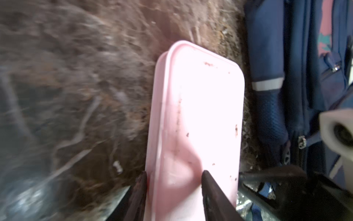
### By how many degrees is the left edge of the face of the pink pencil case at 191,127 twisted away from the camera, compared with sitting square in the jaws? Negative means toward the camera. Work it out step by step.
Normal (right, down, forward): x=0.46, y=0.01, z=-0.89
Line between the fingertips: x=1.00, y=0.00, z=0.02
Result: -26

